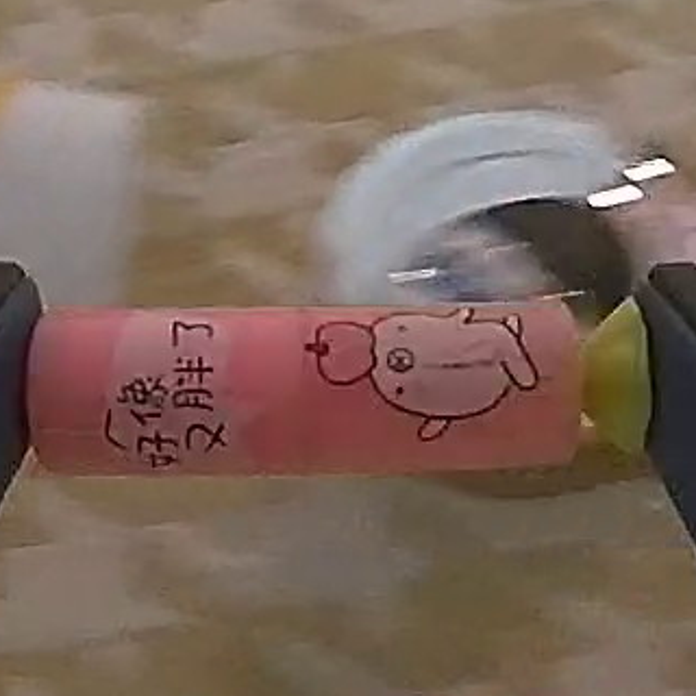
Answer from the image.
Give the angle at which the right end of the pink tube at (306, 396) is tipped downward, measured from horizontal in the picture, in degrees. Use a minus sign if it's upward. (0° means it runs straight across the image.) -3
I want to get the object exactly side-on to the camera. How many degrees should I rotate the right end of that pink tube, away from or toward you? Turn it 1° toward me
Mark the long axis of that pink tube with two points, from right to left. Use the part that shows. (582, 376) and (29, 406)
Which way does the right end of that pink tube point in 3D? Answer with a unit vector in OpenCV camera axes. x=1.00, y=-0.06, z=0.04
